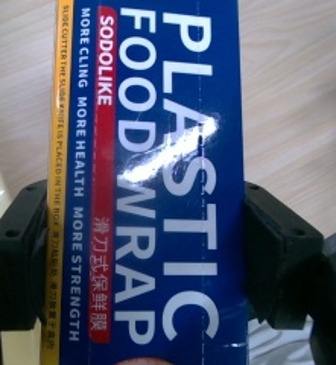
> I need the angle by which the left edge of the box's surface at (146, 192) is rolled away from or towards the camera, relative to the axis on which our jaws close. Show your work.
Normal (right, down, forward): [0.27, -0.16, -0.95]
Line between the fingertips: [0.98, 0.00, 0.18]
Result: Towards the camera by 5°
